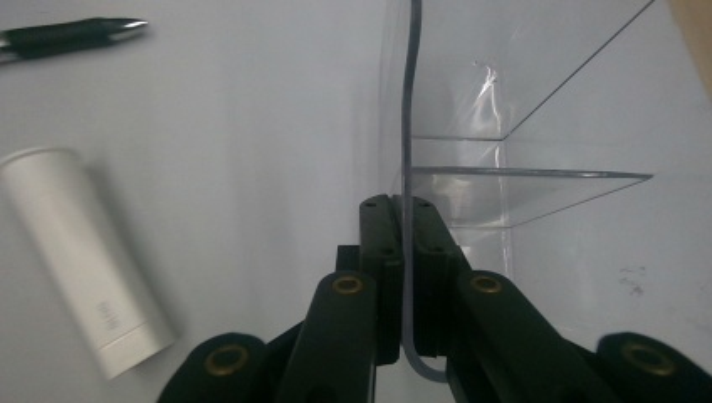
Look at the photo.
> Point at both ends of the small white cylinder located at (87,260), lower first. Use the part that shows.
(141,360) and (28,150)
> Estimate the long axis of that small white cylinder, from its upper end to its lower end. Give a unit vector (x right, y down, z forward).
x=0.51, y=0.86, z=-0.07
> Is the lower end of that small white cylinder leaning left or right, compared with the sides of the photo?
right
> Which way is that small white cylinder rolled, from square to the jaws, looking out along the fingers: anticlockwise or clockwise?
anticlockwise
